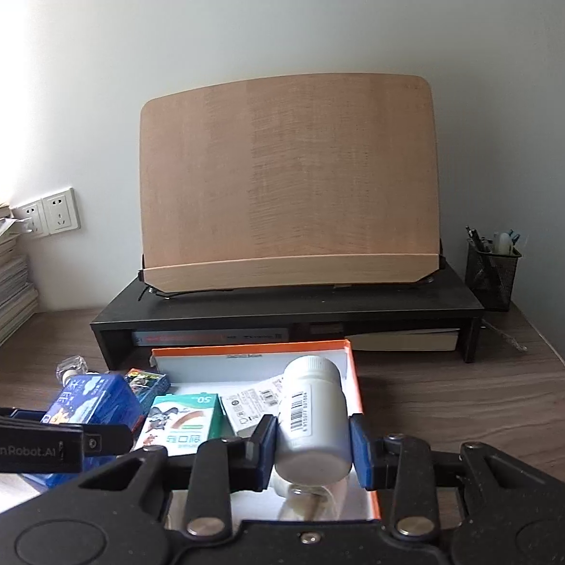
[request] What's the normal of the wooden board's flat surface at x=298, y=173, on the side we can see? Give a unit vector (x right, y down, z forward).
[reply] [-0.13, 0.14, -0.98]
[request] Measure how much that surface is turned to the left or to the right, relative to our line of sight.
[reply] 5° left
